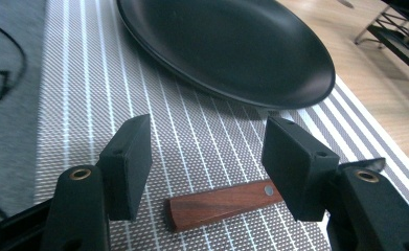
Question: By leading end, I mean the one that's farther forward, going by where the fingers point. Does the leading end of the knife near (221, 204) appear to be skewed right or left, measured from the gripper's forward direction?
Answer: right

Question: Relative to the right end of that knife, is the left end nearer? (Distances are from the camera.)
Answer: yes

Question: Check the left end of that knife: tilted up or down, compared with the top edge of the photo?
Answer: down

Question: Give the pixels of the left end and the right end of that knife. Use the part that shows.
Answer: (165, 219) and (278, 188)

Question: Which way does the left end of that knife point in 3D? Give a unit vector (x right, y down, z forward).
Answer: x=-0.87, y=0.08, z=-0.49

